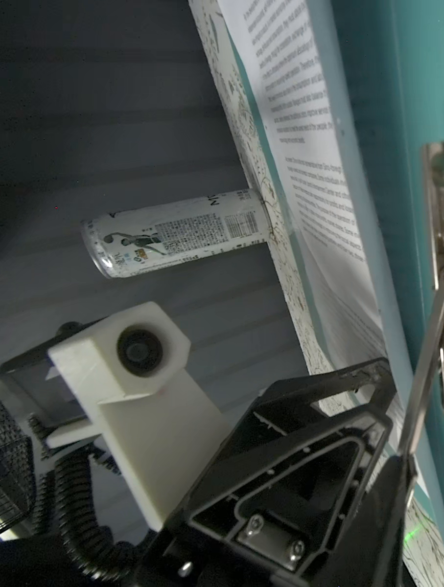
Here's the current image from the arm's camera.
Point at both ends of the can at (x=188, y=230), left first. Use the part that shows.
(x=90, y=256) and (x=265, y=210)
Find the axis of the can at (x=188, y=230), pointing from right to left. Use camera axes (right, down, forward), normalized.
x=-0.93, y=0.37, z=0.03
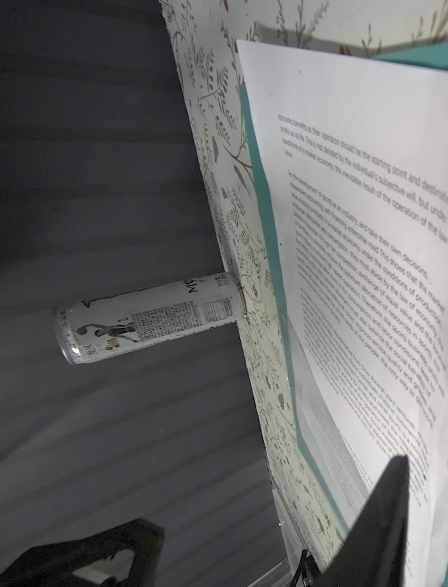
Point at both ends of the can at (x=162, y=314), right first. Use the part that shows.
(x=241, y=292) and (x=58, y=342)
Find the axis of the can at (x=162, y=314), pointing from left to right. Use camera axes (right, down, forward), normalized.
x=0.95, y=-0.28, z=0.11
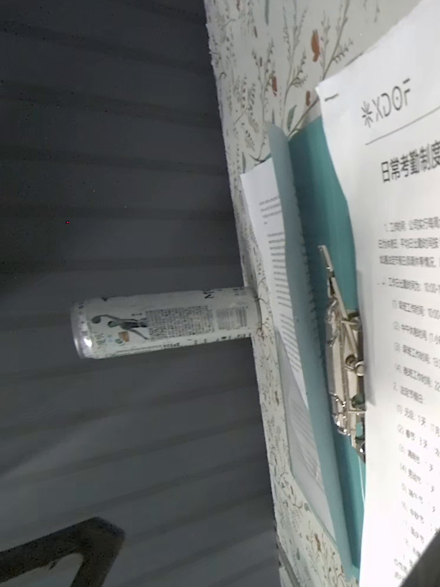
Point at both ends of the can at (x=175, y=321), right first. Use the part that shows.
(x=257, y=310) and (x=72, y=334)
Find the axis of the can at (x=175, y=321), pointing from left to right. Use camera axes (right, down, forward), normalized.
x=0.99, y=-0.13, z=0.10
